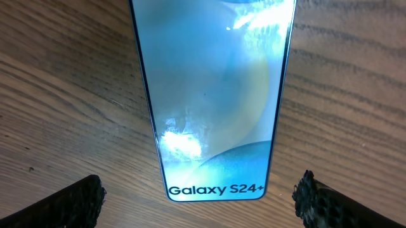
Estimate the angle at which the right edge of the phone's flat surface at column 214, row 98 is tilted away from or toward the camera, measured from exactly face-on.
away from the camera by 3 degrees

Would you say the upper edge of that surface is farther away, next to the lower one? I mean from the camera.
nope

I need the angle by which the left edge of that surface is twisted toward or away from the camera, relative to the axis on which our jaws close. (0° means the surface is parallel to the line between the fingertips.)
0 degrees

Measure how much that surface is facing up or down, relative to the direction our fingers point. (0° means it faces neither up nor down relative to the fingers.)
down by 4 degrees

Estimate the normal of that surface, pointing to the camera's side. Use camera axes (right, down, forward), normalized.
x=0.00, y=0.50, z=-0.87

